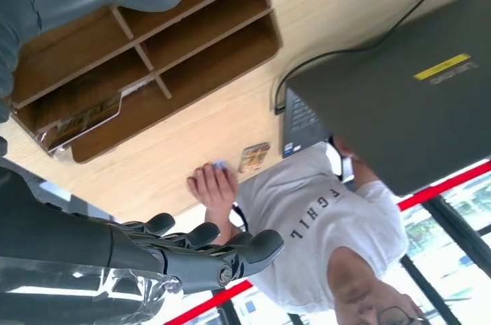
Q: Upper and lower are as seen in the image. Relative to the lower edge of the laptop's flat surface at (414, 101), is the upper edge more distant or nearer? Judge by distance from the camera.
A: More distant.
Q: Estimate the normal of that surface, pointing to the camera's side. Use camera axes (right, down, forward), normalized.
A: x=-0.15, y=-0.61, z=-0.78
